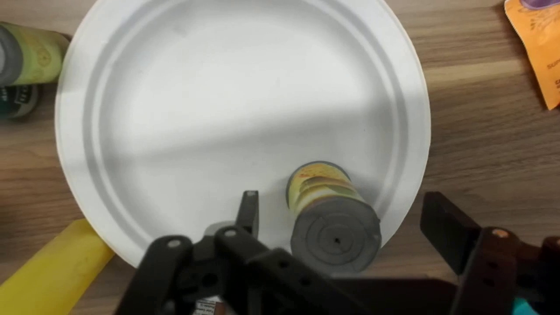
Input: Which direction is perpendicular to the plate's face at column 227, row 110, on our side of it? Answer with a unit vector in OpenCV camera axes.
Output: x=0.03, y=0.30, z=-0.95
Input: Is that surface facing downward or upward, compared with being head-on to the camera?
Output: Down
